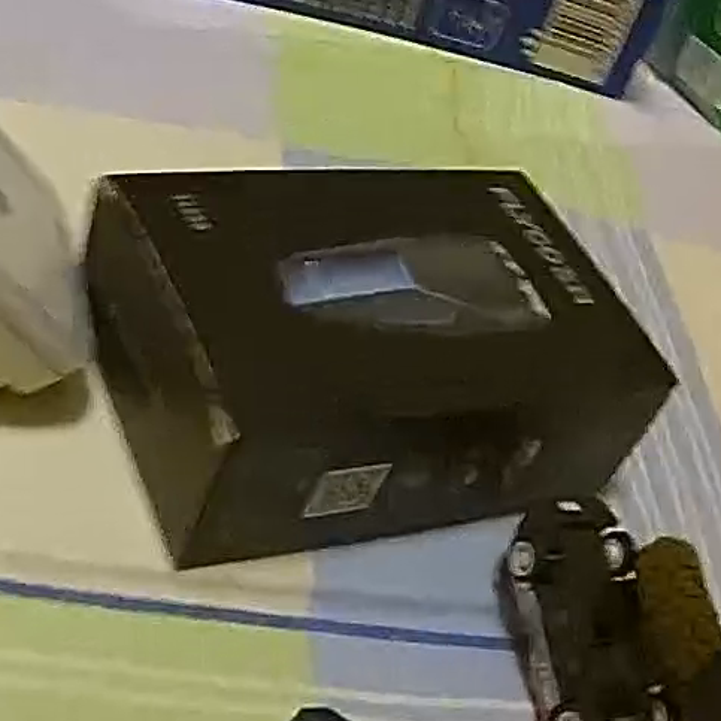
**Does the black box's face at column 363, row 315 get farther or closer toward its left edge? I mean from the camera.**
closer

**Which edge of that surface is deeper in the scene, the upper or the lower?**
upper

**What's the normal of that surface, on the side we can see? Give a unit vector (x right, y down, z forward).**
x=0.36, y=-0.67, z=-0.65

